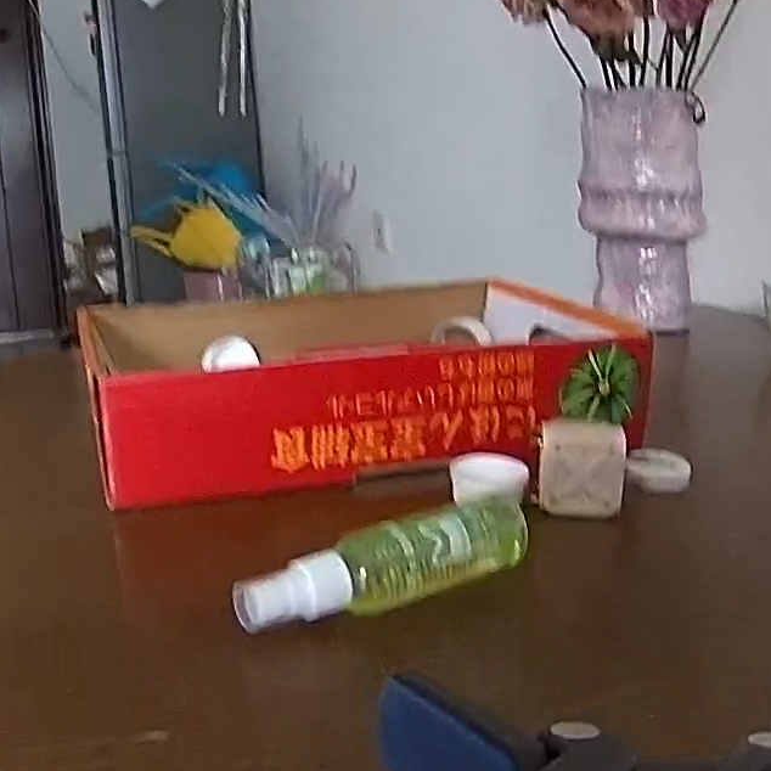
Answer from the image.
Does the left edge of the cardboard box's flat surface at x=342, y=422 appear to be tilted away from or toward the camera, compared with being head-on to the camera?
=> Toward.
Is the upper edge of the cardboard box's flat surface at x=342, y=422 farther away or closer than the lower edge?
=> Closer.
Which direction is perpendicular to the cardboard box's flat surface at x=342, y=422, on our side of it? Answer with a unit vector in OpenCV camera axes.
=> [0.35, 0.27, -0.90]
